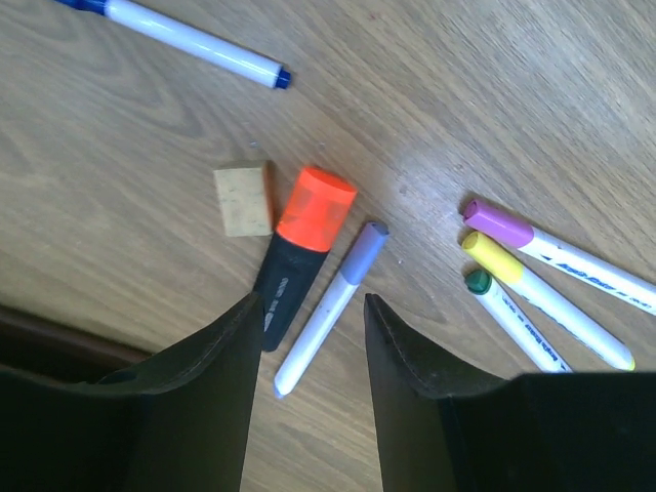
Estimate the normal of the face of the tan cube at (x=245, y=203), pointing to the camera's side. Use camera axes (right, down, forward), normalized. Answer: (-0.04, 0.47, -0.88)
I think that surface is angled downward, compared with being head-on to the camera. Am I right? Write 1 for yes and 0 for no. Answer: 1
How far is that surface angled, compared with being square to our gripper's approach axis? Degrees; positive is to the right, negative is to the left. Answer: -2
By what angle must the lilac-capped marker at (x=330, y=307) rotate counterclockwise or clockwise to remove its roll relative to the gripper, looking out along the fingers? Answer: Turn it 27° CCW
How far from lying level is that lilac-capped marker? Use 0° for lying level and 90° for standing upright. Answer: 0°
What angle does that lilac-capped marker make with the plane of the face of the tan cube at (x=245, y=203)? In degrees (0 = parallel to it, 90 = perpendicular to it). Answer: 0°
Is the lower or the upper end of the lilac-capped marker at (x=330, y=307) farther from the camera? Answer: Lower
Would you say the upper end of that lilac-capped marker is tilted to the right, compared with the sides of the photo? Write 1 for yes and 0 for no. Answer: 1
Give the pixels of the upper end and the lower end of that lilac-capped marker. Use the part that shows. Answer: (x=381, y=222) and (x=276, y=396)
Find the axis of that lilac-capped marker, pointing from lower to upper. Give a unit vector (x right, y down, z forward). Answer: (0.43, -0.79, -0.44)
